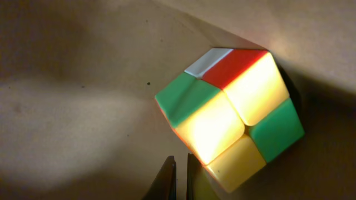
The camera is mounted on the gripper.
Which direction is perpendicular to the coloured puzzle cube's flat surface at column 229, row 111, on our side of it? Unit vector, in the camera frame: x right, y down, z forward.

x=0.25, y=0.28, z=-0.93

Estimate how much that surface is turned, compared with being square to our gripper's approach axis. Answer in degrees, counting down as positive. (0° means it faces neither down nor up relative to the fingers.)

-8

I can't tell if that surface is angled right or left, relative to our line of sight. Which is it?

Right

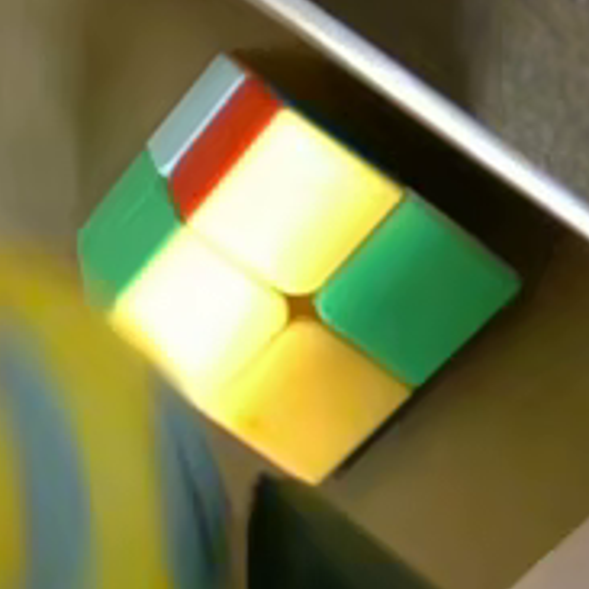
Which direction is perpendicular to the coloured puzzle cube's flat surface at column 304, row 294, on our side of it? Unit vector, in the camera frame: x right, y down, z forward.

x=0.19, y=0.38, z=-0.90

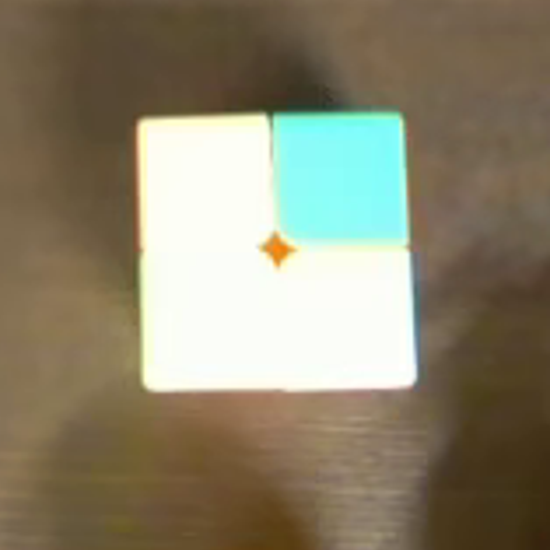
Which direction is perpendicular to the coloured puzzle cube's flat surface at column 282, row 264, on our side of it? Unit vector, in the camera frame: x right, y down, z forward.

x=0.07, y=0.02, z=-1.00

